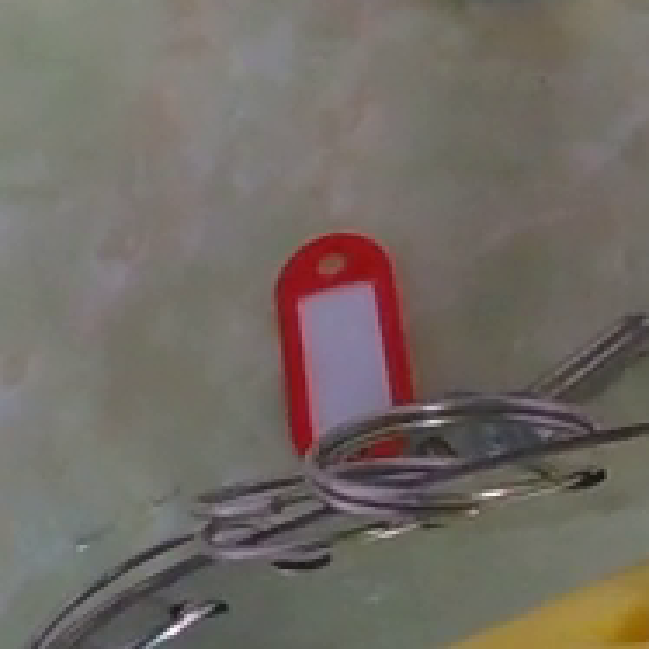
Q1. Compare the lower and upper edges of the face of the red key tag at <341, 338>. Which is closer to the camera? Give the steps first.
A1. Normal (right, down, forward): [-0.22, -0.48, -0.85]
Result: Lower

